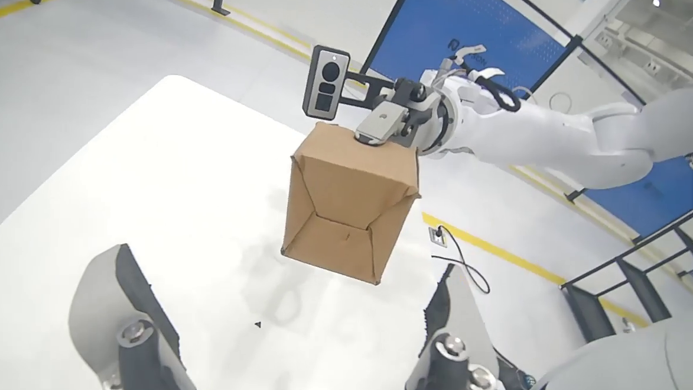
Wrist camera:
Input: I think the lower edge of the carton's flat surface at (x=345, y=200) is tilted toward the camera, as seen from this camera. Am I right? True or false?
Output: False
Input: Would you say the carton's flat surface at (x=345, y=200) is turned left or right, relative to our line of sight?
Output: Left
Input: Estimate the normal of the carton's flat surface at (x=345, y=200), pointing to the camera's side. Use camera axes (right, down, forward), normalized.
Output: (-0.15, 0.44, -0.88)
